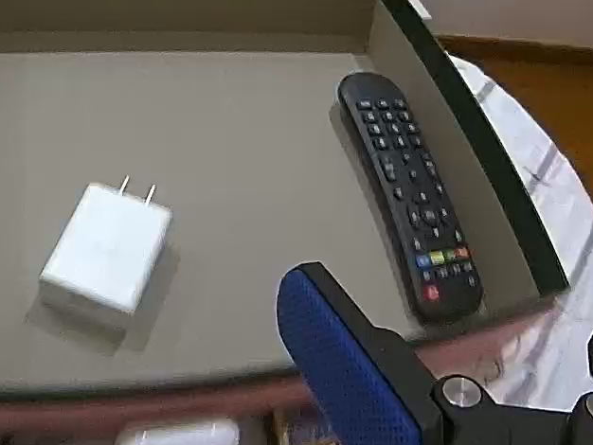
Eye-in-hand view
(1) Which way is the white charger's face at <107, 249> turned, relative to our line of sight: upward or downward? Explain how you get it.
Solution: Normal (right, down, forward): x=0.35, y=-0.53, z=-0.78
Result: Up
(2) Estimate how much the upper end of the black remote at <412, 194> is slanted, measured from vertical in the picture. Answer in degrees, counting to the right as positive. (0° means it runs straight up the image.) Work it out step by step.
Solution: Ends: upper <358, 69>; lower <454, 324>
Result: -20
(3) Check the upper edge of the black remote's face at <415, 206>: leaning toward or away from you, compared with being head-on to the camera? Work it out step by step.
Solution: Normal (right, down, forward): x=0.34, y=-0.49, z=-0.80
Result: Away
